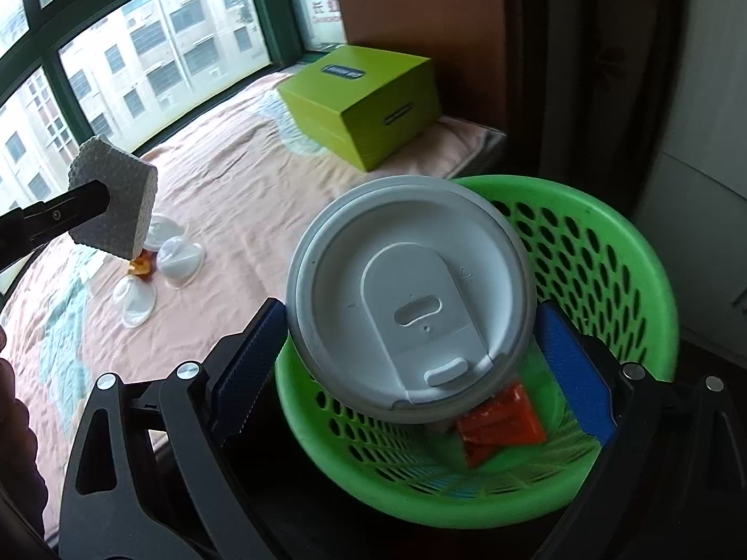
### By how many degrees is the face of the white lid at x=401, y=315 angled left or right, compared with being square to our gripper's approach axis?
1 degree left

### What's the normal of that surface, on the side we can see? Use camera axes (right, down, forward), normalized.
(-0.13, -0.08, -0.99)

